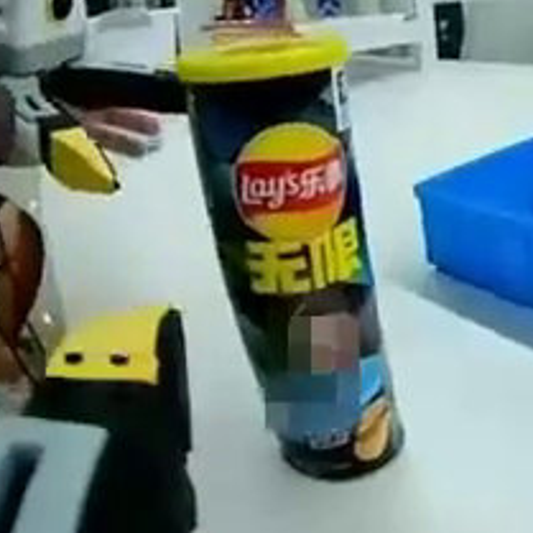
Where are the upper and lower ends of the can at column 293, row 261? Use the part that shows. column 260, row 38 and column 352, row 477
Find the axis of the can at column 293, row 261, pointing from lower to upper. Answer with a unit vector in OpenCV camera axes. x=-0.17, y=-0.86, z=-0.48
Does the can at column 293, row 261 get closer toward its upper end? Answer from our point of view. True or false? True
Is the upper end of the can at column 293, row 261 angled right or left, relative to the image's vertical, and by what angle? Left by 12 deg
